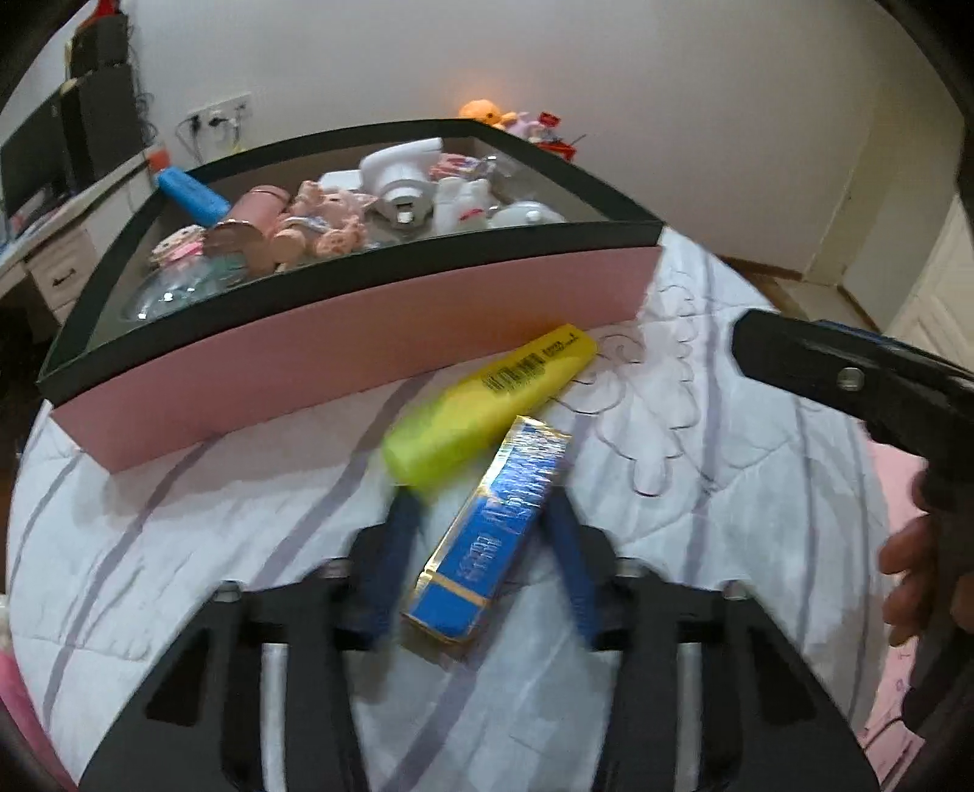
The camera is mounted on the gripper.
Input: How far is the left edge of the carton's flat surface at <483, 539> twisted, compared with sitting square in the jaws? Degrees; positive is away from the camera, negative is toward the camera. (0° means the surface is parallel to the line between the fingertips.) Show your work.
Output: Normal (right, down, forward): x=0.13, y=-0.58, z=-0.80
Line between the fingertips: x=1.00, y=0.01, z=0.04
Result: -5
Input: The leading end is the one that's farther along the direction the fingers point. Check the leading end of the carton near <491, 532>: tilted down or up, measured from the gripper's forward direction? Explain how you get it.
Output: Ends: upper <551, 427>; lower <427, 633>
Axis, lower to upper (right, down, forward): x=0.49, y=-0.67, z=0.56
Fingers: x=-0.03, y=-0.25, z=0.97
Result: up
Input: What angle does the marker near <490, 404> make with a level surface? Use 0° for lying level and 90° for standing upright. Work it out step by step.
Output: Ends: right <588, 333>; left <390, 476>
Axis, left to right (right, down, forward): x=0.71, y=-0.50, z=0.49
Up: x=0.10, y=-0.61, z=-0.78
Result: 1 degree
